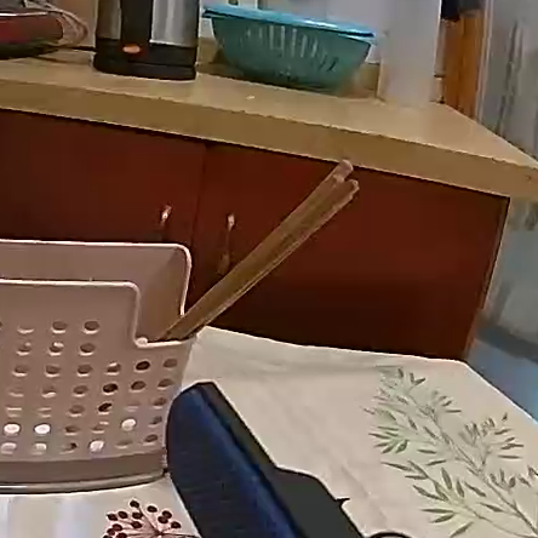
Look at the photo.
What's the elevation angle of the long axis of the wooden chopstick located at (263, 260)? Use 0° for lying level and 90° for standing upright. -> 54°
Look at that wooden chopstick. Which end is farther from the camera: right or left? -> left
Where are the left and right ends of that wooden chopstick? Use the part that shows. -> (164, 344) and (356, 172)
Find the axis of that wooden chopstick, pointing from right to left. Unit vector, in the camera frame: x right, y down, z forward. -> (-0.71, 0.59, 0.37)
